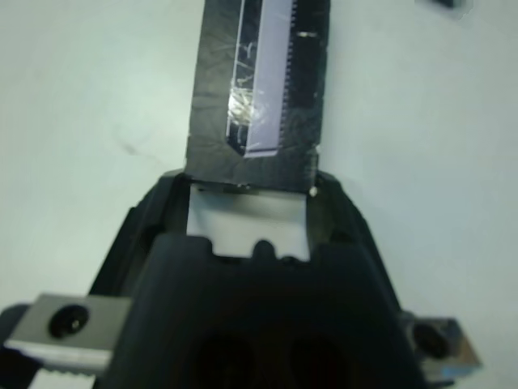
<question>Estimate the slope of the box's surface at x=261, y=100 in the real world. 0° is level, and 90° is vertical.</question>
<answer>4 degrees</answer>
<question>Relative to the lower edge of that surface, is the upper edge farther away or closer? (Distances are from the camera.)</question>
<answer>Farther away</answer>
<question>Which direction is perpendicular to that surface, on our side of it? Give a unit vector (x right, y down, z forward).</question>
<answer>(0.02, -0.10, -1.00)</answer>
